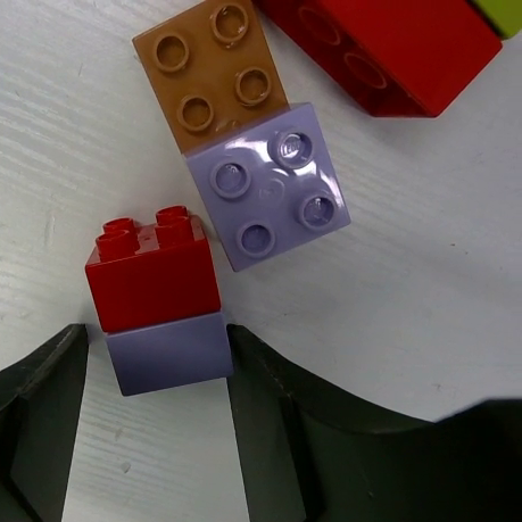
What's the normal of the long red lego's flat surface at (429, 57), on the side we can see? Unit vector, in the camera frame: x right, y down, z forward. (0.22, 0.33, -0.92)
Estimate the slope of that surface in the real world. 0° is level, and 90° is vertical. 2 degrees.
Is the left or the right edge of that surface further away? Right.
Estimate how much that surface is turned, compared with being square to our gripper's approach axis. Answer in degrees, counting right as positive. 1
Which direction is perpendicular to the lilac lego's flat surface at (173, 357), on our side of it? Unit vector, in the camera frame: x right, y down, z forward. (0.20, 0.33, -0.92)
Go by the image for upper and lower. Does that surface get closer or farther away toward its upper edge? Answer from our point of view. Closer.
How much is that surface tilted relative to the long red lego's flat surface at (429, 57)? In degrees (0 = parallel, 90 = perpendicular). 1 degree.
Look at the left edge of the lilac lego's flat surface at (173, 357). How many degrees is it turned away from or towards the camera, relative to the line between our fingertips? 0 degrees.
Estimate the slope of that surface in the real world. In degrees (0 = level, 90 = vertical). 2 degrees.
